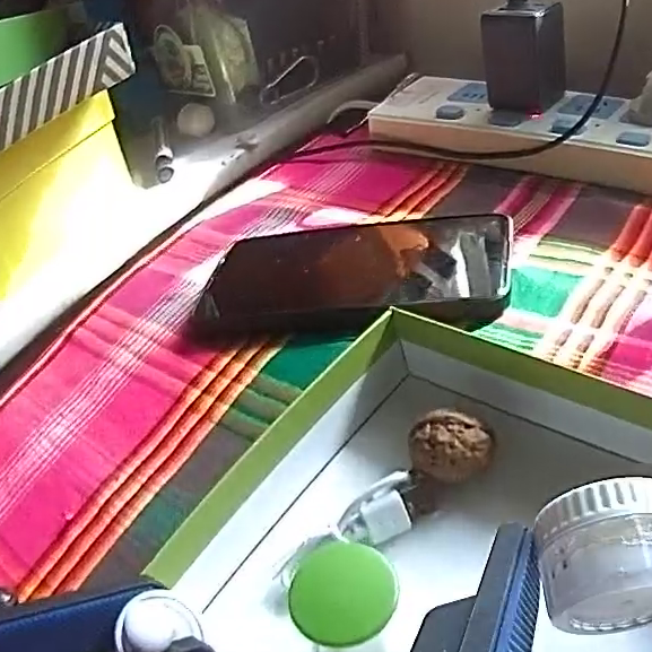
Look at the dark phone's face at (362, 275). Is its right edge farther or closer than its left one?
Closer.
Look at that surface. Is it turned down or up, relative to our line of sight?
Up.
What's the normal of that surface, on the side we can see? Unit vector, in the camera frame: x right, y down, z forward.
x=-0.27, y=-0.76, z=-0.59
